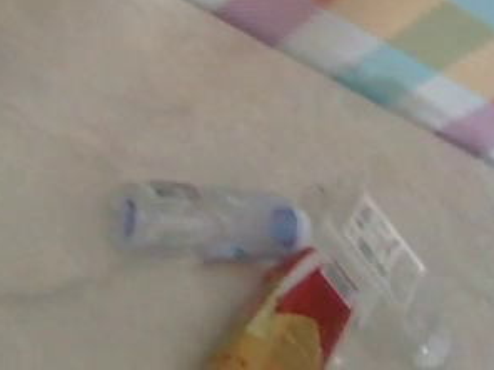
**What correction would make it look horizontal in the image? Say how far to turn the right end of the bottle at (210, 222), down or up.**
turn it up by 5°

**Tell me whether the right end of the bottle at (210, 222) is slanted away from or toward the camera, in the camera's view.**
away

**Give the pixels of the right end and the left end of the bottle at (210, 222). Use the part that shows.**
(309, 231) and (113, 213)

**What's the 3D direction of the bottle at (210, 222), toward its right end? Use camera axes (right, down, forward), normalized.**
(0.76, 0.08, 0.64)

